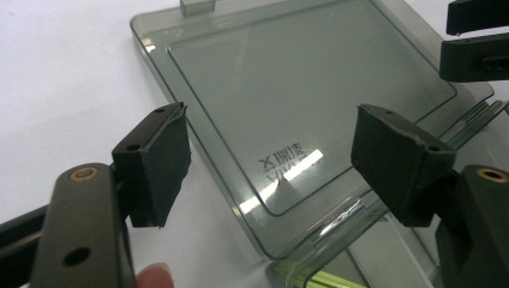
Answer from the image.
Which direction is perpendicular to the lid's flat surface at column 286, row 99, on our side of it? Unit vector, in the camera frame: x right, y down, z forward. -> [0.32, -0.31, -0.90]
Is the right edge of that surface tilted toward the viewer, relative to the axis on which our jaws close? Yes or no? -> no
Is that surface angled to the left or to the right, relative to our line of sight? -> to the right
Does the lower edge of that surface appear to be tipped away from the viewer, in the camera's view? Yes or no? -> no
